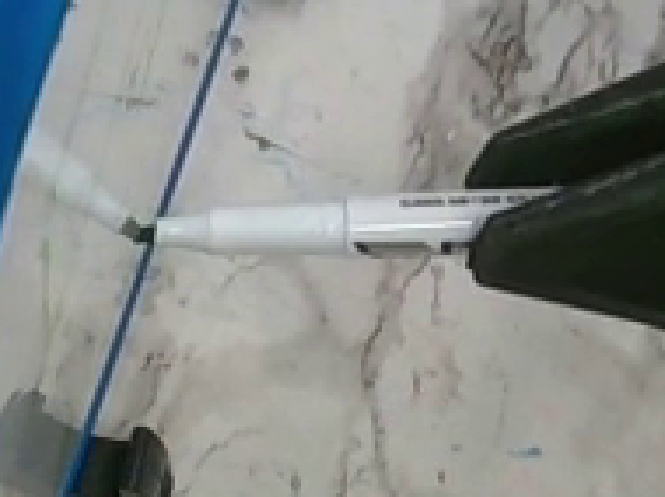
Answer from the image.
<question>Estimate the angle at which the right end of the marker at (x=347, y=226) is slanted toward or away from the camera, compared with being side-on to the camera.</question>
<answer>Away by 1 degree.</answer>
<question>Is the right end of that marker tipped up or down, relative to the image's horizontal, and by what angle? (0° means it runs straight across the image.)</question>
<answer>Up by 4 degrees.</answer>
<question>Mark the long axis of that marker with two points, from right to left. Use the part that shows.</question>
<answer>(x=551, y=211) and (x=155, y=240)</answer>
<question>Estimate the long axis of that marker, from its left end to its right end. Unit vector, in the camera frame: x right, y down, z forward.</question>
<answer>[1.00, -0.06, 0.01]</answer>
